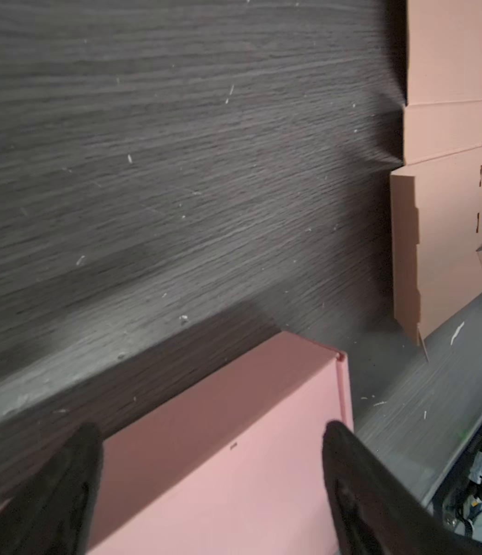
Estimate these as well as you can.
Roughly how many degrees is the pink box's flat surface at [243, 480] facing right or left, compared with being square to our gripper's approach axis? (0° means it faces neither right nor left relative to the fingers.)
right by 34 deg
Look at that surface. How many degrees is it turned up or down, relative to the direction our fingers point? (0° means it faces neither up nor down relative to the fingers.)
up by 18 deg
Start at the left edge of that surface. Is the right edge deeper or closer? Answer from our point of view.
deeper
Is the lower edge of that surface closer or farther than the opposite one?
farther
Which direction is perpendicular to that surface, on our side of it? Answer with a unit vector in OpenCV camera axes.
(0.63, 0.16, -0.76)
